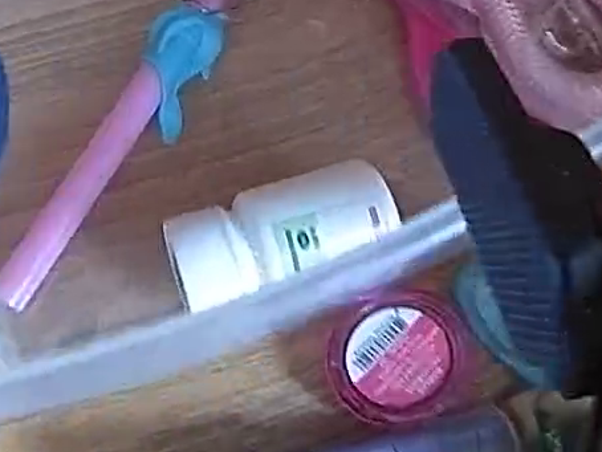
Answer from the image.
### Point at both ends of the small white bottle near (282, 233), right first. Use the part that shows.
(389, 187) and (173, 273)

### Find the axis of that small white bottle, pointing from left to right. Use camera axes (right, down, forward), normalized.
x=0.91, y=-0.38, z=0.18

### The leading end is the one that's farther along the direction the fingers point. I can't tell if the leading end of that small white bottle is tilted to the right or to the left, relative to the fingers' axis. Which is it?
to the right

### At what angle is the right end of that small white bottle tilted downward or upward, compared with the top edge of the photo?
22° upward

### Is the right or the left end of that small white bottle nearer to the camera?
the left end

